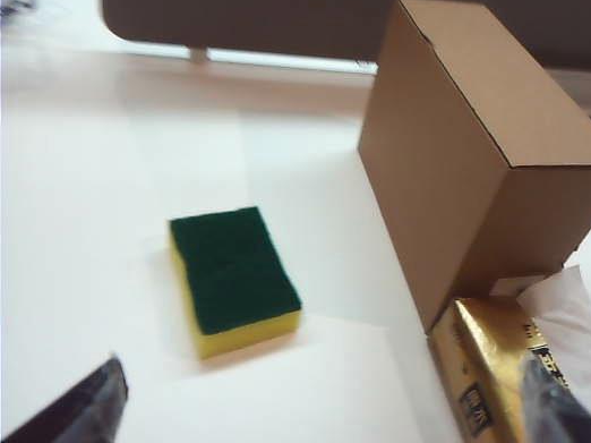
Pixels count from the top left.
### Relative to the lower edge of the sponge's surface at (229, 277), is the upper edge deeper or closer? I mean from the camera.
Deeper

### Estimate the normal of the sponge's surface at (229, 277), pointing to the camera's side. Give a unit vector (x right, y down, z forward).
(0.16, -0.69, -0.71)

